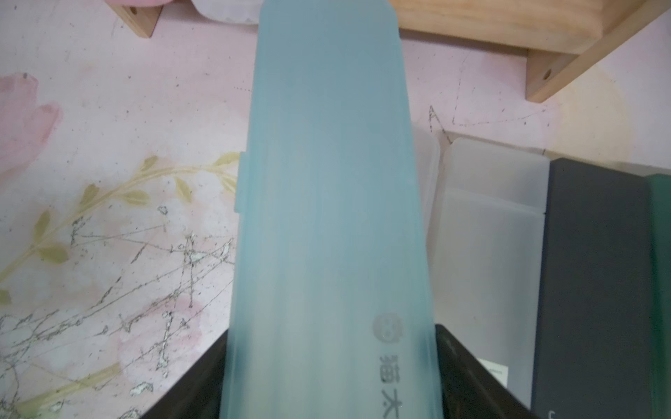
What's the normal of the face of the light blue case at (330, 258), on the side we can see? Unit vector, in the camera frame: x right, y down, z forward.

(0.03, -0.29, -0.96)

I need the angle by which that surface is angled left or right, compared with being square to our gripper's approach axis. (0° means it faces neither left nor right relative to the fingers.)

2 deg right

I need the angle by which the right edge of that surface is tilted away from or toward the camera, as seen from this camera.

1 deg away from the camera

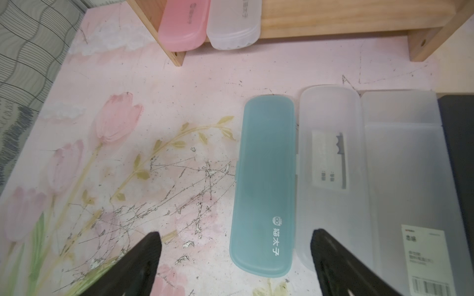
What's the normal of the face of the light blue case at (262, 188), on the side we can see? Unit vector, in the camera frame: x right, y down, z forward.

(-0.23, -0.30, -0.93)

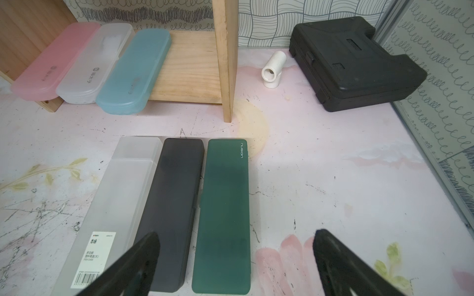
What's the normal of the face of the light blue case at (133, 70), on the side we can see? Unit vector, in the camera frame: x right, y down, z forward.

(-0.02, -0.51, -0.86)

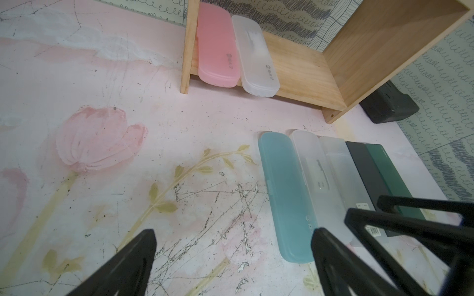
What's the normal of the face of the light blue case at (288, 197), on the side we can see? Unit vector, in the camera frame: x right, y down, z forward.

(0.33, -0.47, -0.82)

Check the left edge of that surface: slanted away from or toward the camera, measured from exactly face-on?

toward the camera

